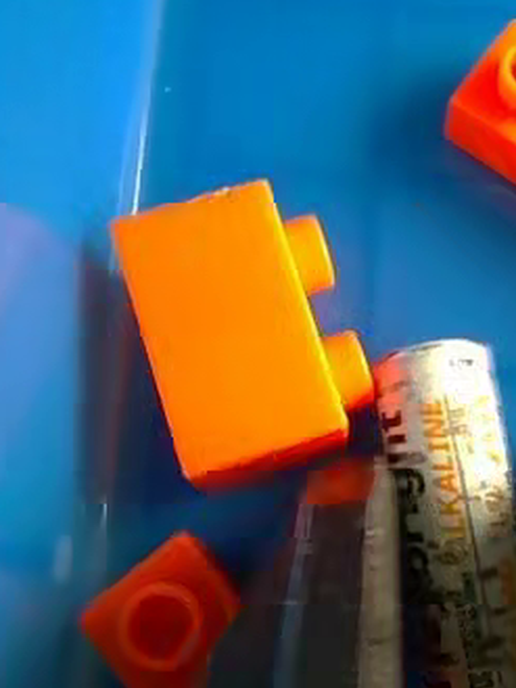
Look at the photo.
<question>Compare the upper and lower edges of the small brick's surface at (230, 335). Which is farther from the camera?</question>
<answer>Upper.</answer>
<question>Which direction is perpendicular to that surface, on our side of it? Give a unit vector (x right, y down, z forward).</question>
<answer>[-0.07, -0.27, -0.96]</answer>
